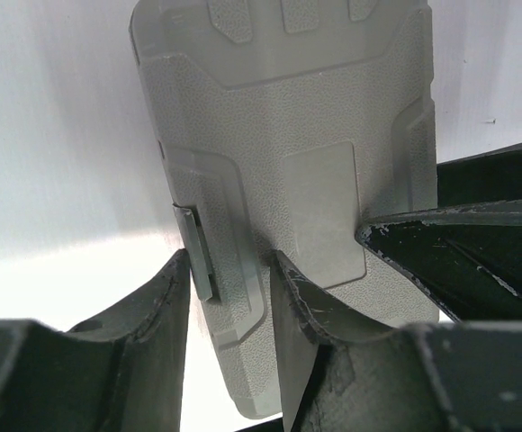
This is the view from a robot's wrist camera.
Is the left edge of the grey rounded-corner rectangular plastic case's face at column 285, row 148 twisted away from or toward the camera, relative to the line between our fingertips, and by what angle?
toward by 13 degrees
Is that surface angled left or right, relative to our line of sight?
right
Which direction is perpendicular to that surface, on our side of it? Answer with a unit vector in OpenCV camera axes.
x=0.29, y=0.26, z=-0.92
